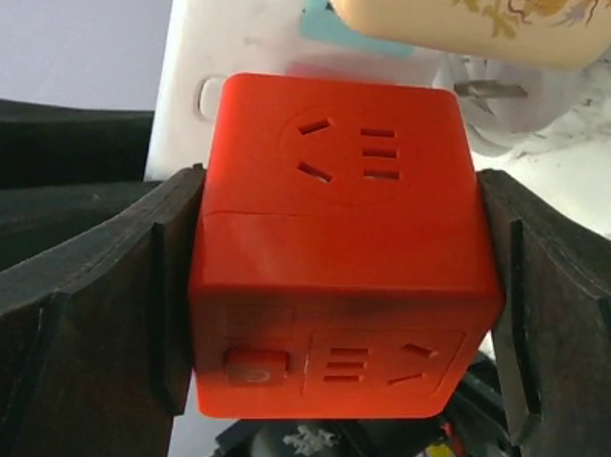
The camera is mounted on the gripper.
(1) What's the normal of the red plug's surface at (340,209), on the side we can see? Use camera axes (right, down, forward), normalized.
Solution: (0.05, -0.59, -0.81)
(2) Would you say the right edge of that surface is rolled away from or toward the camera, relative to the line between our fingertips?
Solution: Away
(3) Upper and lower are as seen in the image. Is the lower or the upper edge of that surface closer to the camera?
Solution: Lower
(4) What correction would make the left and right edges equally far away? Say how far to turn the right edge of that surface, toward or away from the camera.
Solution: Turn it 7° toward the camera
